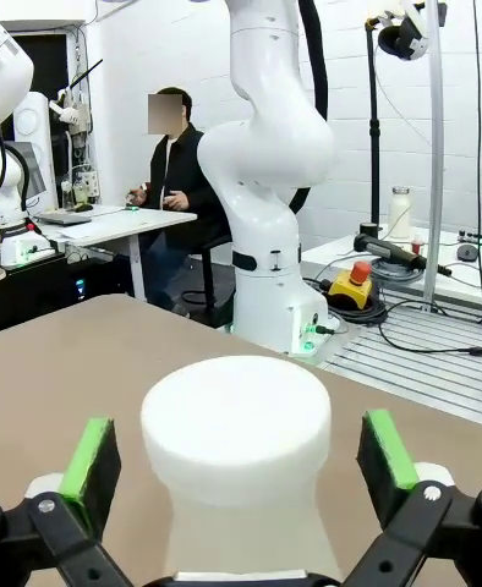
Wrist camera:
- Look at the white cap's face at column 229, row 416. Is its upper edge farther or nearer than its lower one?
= farther
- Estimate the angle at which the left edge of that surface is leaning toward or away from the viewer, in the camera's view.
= 6 degrees away
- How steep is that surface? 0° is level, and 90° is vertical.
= 2 degrees
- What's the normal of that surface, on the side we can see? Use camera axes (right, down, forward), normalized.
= (-0.05, -0.93, -0.37)
